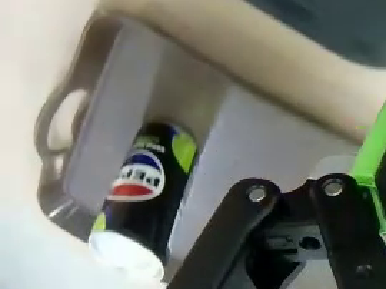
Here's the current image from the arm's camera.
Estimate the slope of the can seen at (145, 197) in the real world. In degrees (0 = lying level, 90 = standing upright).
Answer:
87 degrees
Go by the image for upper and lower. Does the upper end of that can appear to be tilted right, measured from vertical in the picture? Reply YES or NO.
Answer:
YES
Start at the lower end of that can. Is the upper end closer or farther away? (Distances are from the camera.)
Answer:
farther away
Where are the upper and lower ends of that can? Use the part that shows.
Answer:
(175, 125) and (119, 270)
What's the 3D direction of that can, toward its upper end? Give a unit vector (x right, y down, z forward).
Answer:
x=0.29, y=-0.70, z=0.66
